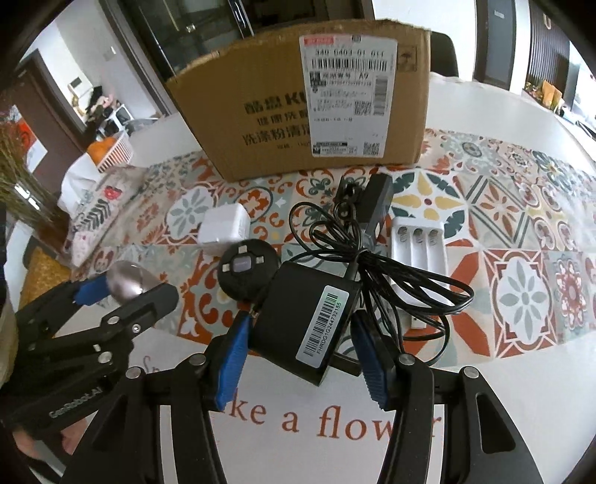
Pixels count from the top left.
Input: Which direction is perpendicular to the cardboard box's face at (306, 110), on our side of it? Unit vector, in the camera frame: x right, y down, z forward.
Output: x=-0.08, y=0.87, z=-0.48
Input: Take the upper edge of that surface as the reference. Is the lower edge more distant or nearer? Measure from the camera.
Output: More distant.
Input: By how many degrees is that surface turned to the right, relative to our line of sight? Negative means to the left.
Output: -4
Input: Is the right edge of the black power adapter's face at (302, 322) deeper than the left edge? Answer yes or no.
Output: No.
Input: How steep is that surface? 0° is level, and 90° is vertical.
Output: 7°.
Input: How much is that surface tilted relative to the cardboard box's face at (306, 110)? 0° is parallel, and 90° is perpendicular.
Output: 85°.
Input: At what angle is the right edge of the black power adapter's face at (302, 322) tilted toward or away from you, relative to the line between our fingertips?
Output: Toward by 16°.
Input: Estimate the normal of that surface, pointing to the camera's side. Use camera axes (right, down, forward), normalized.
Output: x=-0.29, y=-0.41, z=-0.87
